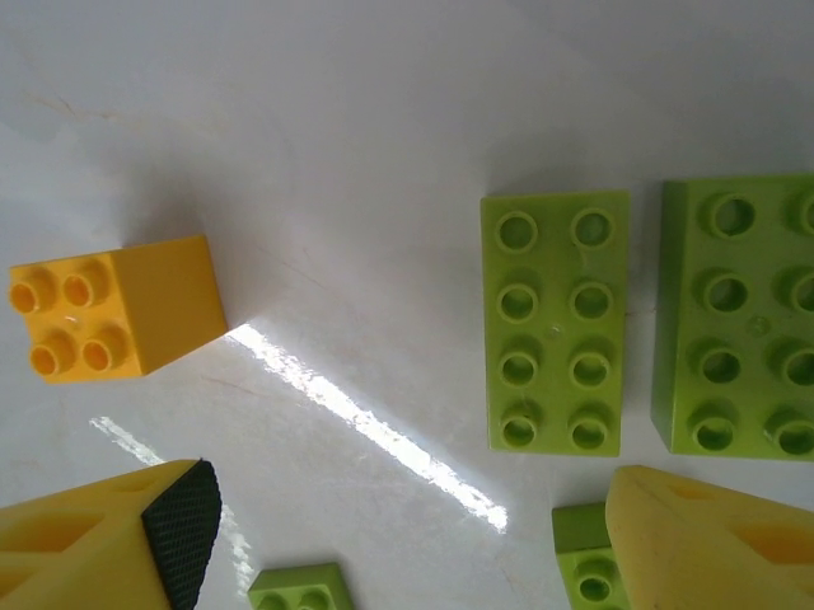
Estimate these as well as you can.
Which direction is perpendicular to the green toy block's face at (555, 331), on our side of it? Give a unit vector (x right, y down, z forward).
(-0.22, 0.21, -0.95)

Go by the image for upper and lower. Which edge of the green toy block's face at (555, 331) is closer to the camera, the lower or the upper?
the upper edge

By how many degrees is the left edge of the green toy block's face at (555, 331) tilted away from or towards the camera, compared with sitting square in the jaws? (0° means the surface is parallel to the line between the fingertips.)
away from the camera by 12°

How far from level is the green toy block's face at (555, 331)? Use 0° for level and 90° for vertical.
2°

